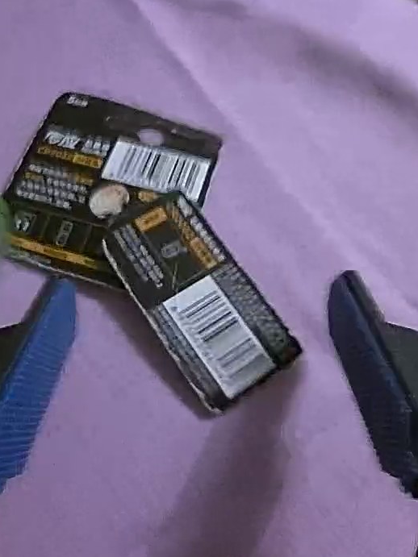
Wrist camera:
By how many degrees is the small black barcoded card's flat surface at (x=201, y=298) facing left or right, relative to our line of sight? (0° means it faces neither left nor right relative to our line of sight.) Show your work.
Normal (right, down, forward): (0.12, -0.39, -0.91)
Result: 7 degrees right
